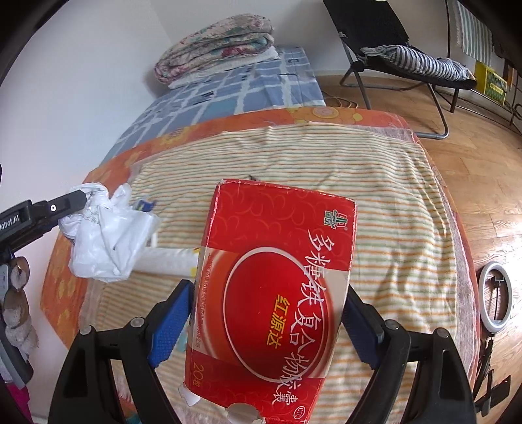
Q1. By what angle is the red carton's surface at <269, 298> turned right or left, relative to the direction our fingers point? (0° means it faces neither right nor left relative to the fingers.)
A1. left by 6°

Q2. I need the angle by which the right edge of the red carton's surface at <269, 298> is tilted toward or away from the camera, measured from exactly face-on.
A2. toward by 4°

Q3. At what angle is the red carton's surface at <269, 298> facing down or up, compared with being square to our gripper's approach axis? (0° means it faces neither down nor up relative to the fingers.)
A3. up by 26°

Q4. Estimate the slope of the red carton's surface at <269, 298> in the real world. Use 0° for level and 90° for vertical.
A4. 20°

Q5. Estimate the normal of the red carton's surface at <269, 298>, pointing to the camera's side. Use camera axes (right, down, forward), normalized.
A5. [-0.11, -0.26, -0.96]

